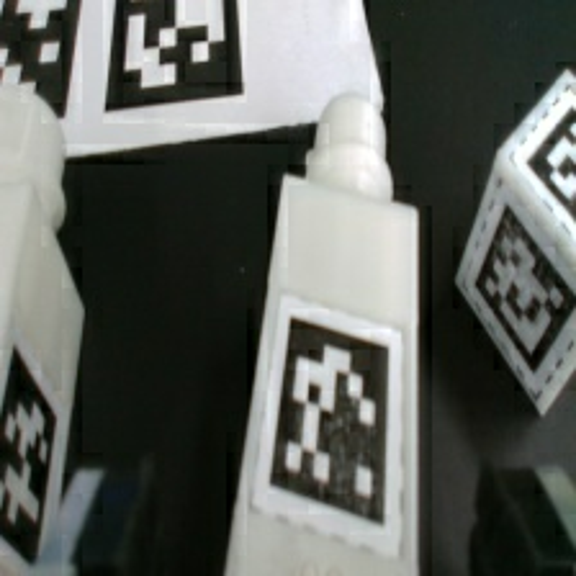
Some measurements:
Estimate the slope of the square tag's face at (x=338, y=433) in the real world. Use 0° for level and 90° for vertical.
1 deg

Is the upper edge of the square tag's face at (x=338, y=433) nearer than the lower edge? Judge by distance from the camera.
No

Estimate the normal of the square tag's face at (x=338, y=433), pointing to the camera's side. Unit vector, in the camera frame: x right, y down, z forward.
(0.02, -0.58, -0.82)

